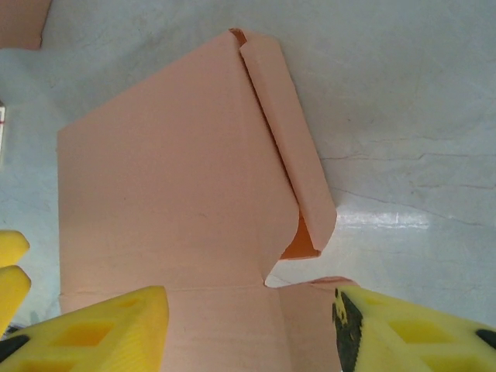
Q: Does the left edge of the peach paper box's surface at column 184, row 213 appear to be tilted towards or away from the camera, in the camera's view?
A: away from the camera
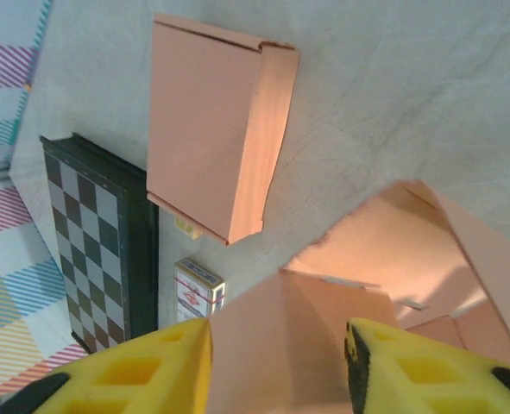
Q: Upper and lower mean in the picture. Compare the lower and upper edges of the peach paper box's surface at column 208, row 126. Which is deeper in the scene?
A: the lower edge
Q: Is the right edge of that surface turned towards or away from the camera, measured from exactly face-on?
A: towards the camera
